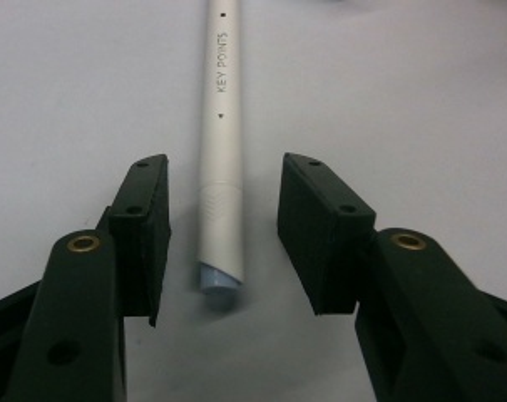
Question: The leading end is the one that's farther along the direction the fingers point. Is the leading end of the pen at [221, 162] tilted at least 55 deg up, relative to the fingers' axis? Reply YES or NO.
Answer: NO

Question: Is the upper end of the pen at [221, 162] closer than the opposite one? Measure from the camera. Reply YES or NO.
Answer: NO

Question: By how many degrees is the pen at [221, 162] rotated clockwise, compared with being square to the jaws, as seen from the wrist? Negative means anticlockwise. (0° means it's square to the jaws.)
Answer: 3

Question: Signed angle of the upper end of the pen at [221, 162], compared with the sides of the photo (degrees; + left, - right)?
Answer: -1

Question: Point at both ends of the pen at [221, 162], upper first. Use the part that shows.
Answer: [223, 0] and [219, 312]

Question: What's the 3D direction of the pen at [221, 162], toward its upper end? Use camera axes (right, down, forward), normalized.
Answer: [-0.03, -0.90, 0.44]

